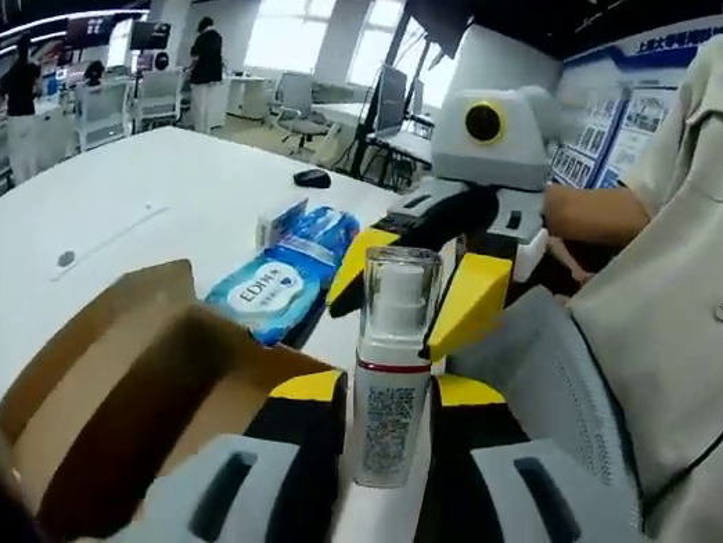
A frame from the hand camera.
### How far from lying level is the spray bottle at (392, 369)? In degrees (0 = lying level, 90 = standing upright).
62 degrees

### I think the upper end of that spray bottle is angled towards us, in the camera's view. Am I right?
yep

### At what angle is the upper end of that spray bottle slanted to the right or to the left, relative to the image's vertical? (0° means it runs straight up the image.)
6 degrees to the right

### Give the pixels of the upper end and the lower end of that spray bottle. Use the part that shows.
(403, 248) and (380, 488)

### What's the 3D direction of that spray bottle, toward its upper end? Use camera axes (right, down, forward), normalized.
(0.07, -0.98, -0.18)

